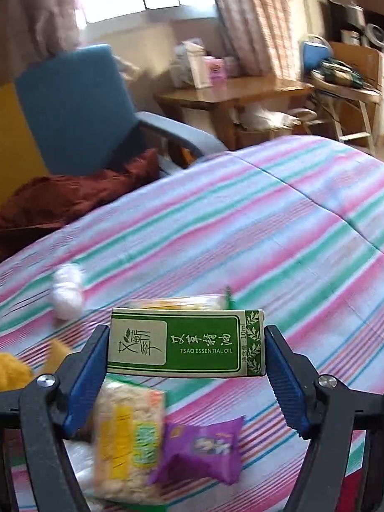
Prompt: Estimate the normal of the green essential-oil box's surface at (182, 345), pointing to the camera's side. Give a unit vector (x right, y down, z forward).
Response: x=-0.02, y=-0.47, z=-0.88

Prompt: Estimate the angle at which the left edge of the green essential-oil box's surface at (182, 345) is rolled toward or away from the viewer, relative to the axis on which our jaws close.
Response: away from the viewer by 3 degrees

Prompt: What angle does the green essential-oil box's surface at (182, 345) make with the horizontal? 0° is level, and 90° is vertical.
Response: 18 degrees

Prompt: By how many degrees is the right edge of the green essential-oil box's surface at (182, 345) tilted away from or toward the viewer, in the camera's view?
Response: toward the viewer by 3 degrees

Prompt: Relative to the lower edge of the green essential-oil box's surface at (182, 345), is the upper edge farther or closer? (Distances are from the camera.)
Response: farther

